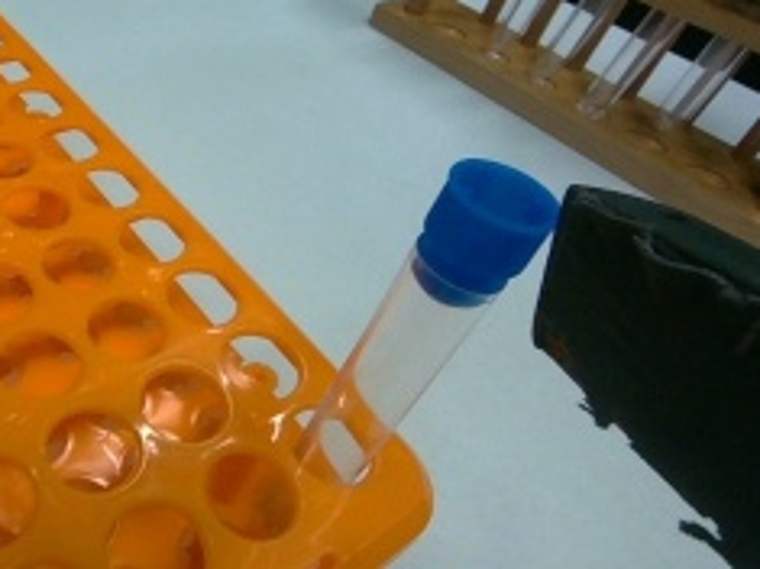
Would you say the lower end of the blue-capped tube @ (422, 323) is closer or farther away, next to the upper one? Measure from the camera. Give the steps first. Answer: Ends: lower (323, 470); upper (522, 171)
Axis, upper to lower (right, down, forward): x=-0.37, y=0.66, z=0.65
Result: farther away
